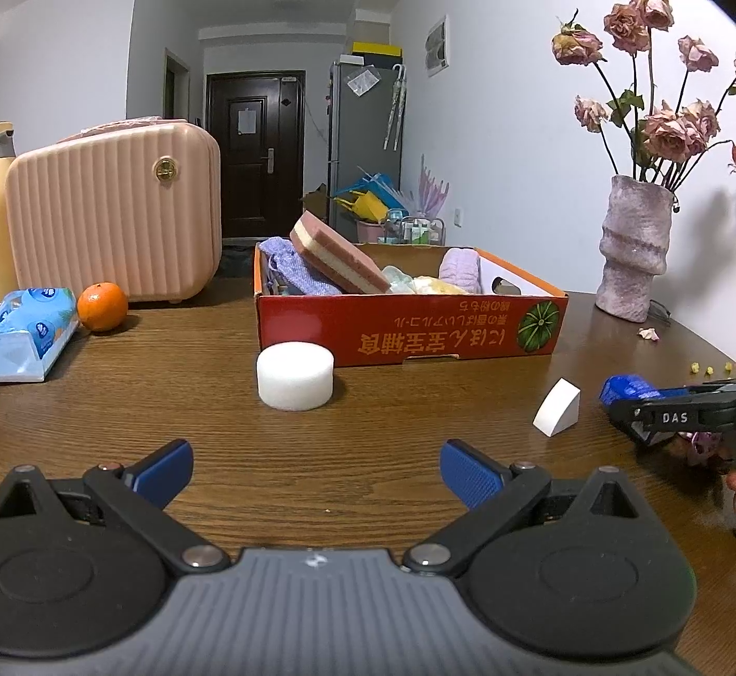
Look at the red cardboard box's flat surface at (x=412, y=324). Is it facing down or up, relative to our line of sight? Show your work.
Normal (right, down, forward): [0.25, 0.46, -0.85]
Result: down
